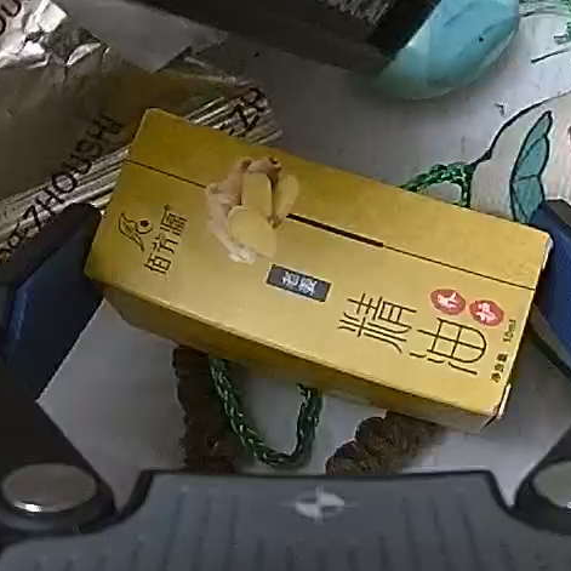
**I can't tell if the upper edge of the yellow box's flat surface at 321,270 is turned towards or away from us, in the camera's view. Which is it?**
away from us

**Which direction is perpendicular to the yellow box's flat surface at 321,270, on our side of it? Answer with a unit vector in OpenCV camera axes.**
[-0.04, -0.19, -0.98]

